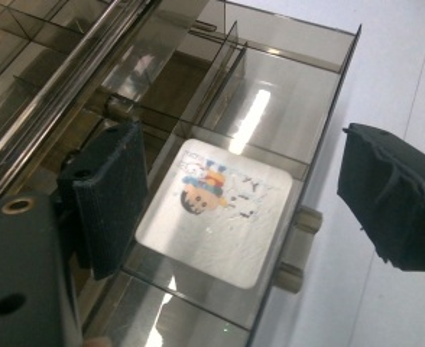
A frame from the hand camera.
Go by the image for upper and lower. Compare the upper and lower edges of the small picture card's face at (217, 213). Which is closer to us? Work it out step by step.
Normal (right, down, forward): x=-0.10, y=-0.40, z=-0.91
Result: Lower
